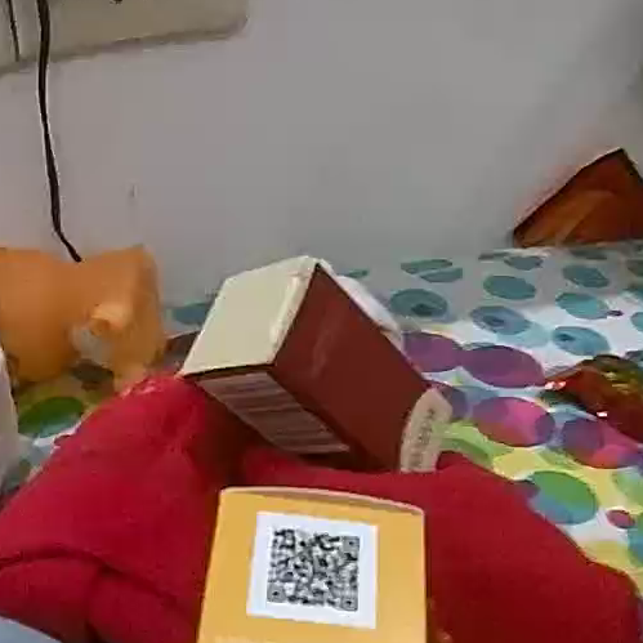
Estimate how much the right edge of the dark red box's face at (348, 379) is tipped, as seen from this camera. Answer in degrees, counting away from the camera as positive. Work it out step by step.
Normal (right, down, forward): [0.75, -0.11, -0.65]
Result: 51
